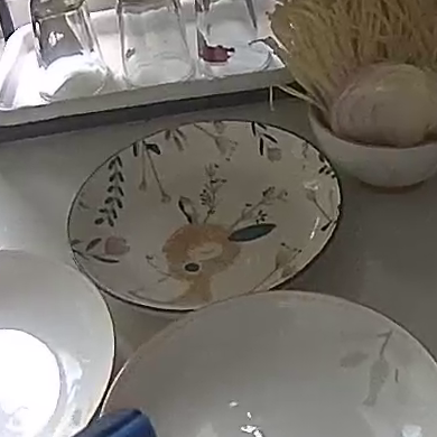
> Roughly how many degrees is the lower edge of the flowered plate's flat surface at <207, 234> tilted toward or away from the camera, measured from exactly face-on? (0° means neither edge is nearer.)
46° toward.
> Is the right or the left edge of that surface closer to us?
Right.
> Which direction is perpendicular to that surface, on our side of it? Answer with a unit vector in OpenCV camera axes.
[-0.14, -0.73, -0.68]
